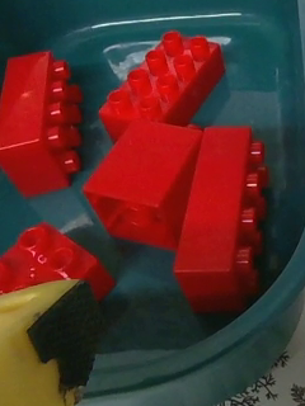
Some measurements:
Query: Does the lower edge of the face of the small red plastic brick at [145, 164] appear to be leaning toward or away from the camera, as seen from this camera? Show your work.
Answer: Normal (right, down, forward): x=-0.25, y=-0.55, z=-0.79
Result: Toward
